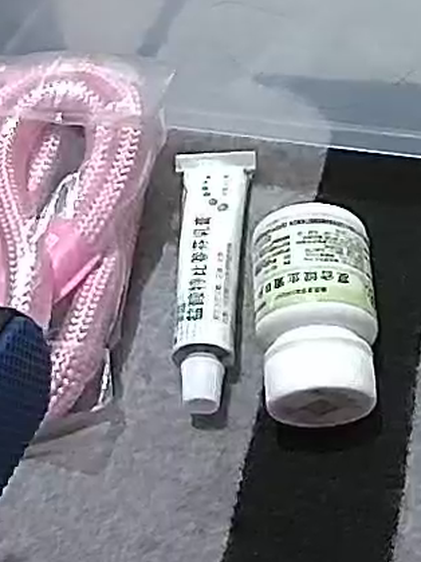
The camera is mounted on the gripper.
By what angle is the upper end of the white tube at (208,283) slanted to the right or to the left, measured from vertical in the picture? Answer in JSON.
{"direction": "right", "degrees": 4}
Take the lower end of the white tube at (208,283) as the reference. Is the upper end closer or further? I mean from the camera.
Further.
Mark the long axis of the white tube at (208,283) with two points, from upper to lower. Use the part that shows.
(219,149) and (201,416)
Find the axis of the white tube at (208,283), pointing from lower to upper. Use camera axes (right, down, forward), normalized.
(0.06, -0.79, 0.61)
